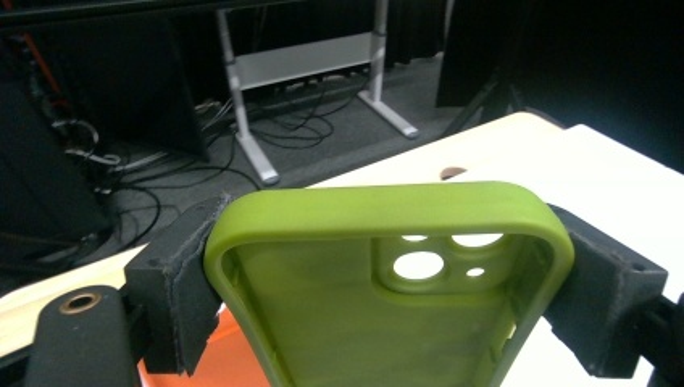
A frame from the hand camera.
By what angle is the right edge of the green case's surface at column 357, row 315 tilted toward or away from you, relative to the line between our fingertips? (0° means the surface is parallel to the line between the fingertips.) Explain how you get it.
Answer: Normal (right, down, forward): [0.01, 0.59, -0.81]
Line between the fingertips: [1.00, 0.00, 0.00]
Result: 0 deg
